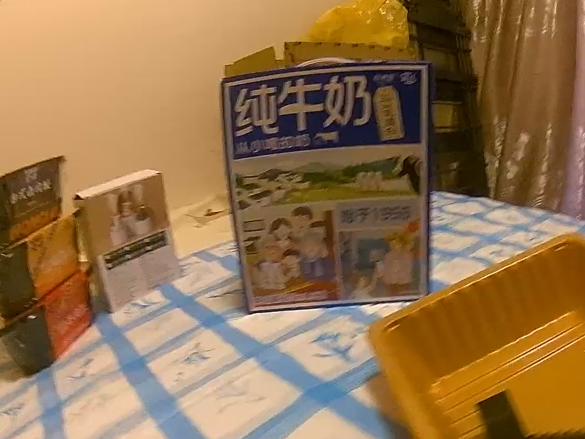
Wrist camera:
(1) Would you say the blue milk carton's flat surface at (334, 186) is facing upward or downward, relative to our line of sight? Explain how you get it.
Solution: Normal (right, down, forward): x=-0.16, y=0.23, z=-0.96
Result: downward
